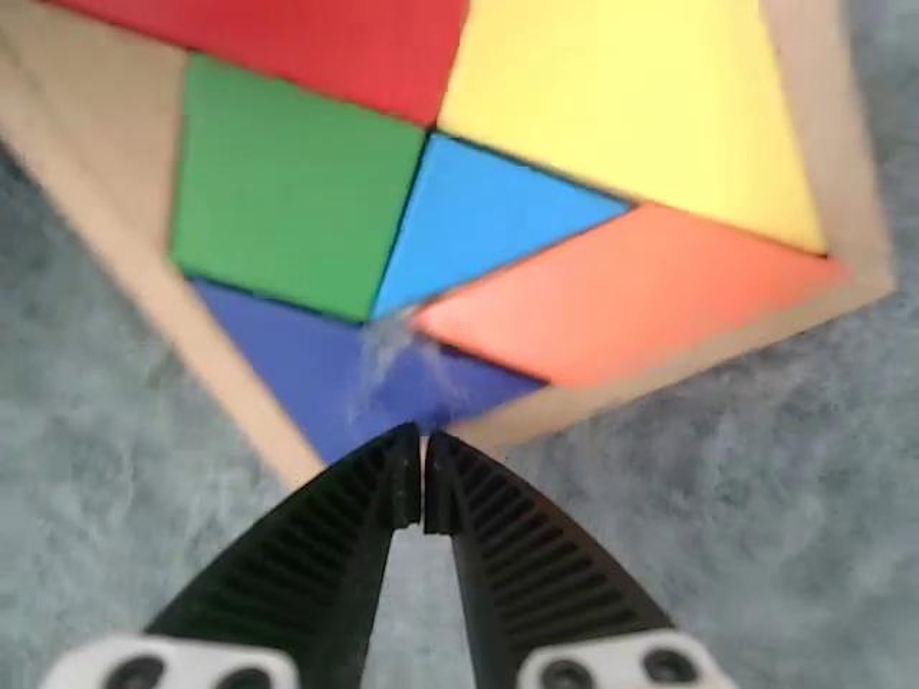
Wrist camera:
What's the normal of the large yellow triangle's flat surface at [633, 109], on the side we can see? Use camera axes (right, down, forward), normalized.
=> [0.01, 0.46, -0.89]
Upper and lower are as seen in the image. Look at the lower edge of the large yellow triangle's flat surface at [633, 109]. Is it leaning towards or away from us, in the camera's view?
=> away
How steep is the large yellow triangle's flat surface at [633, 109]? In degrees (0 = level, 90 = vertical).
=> 3 deg
